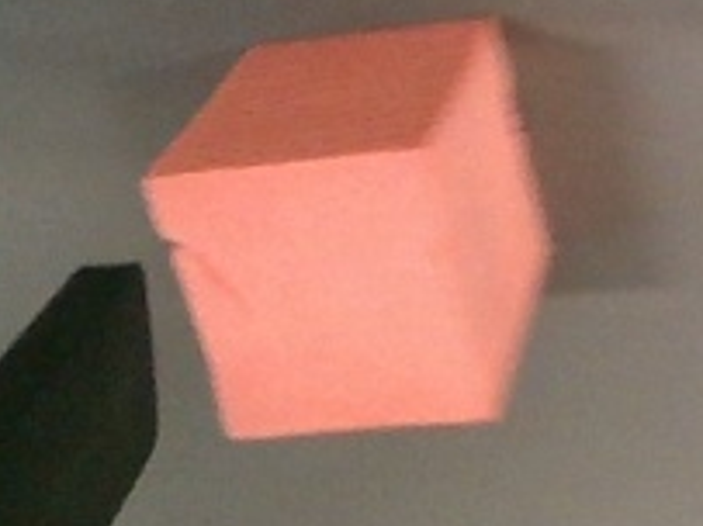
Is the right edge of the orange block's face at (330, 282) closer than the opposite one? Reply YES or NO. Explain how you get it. Normal (right, down, forward): (-0.24, 0.53, -0.81)
Result: YES
